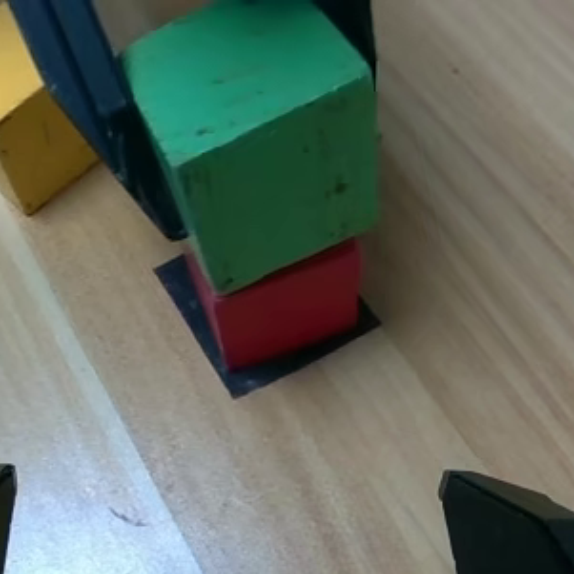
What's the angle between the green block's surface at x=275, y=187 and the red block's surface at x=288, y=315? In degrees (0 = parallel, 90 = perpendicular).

6 degrees

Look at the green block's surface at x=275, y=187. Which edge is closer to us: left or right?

left

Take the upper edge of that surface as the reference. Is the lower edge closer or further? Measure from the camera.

further

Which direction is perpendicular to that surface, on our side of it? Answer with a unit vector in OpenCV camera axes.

[0.40, 0.68, -0.62]

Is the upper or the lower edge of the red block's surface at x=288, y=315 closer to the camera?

upper

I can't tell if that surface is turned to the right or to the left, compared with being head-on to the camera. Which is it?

right

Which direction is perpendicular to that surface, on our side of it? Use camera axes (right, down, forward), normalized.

[0.34, 0.75, -0.57]

